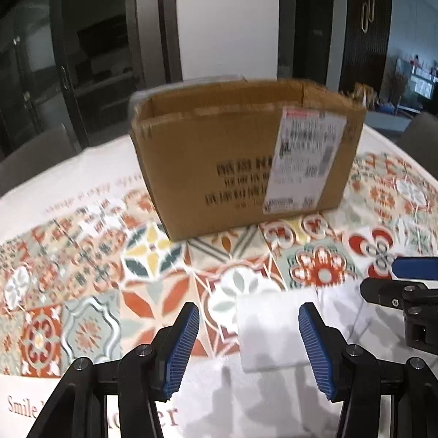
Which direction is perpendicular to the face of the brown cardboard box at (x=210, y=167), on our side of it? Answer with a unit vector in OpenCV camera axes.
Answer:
[0.18, 0.68, -0.71]
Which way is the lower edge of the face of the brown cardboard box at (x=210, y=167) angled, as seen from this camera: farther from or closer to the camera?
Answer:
Farther from the camera
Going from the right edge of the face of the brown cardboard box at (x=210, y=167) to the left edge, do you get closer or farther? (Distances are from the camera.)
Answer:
Closer
